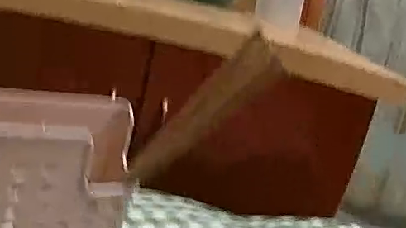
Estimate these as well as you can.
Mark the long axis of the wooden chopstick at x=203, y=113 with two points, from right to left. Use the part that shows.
x=273, y=46 and x=129, y=177
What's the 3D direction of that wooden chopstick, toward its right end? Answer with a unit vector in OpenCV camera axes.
x=0.74, y=-0.64, z=-0.21
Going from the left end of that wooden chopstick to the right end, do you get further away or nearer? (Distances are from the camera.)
Nearer
